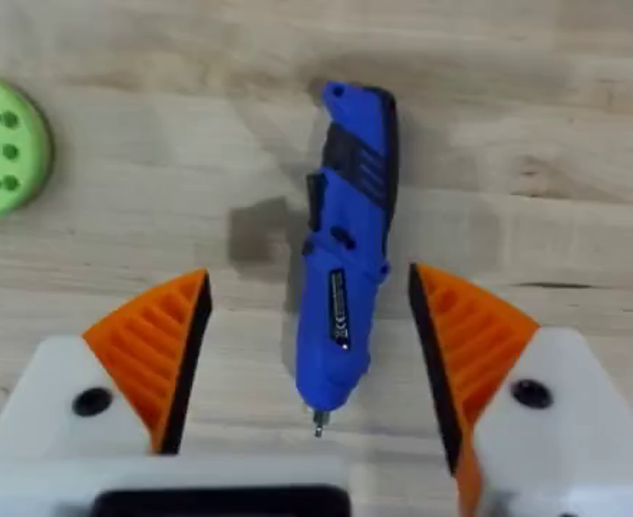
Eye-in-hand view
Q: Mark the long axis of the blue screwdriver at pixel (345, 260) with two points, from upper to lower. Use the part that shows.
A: (369, 85) and (321, 436)
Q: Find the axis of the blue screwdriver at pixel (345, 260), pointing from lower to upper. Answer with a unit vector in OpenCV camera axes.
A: (0.13, -0.98, -0.14)
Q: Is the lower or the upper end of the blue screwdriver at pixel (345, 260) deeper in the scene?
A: the lower end
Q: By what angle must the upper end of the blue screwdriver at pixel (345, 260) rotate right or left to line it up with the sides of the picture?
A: turn it 8 degrees left
